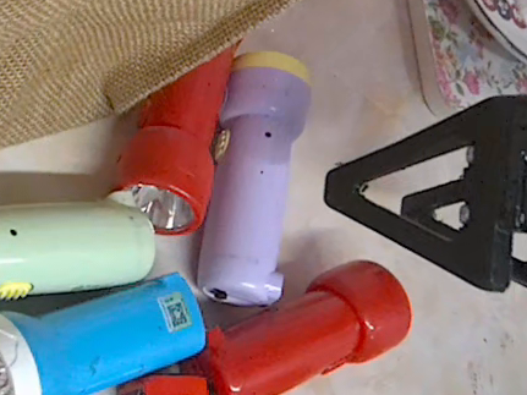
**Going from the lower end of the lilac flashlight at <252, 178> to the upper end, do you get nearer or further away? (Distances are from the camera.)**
further away

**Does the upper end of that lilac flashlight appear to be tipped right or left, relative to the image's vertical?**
right

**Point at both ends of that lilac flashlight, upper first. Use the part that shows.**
<271, 52> and <233, 303>

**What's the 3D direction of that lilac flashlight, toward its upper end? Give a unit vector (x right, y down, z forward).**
(0.14, -0.92, 0.38)

